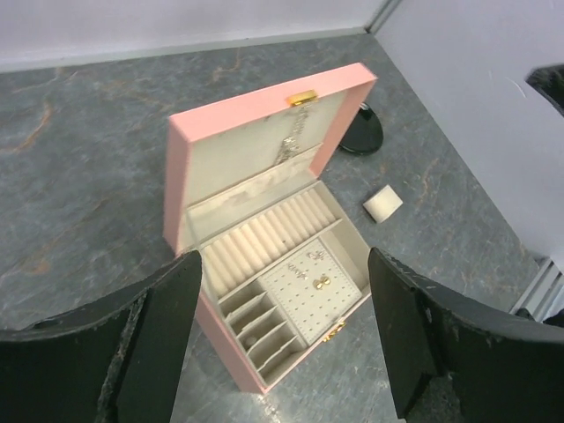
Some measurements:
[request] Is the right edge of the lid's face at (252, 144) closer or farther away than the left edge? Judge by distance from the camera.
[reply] Farther away.
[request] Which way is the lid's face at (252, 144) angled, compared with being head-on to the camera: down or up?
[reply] Down.
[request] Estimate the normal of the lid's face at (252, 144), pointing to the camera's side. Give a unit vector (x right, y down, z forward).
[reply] x=0.61, y=0.75, z=-0.25
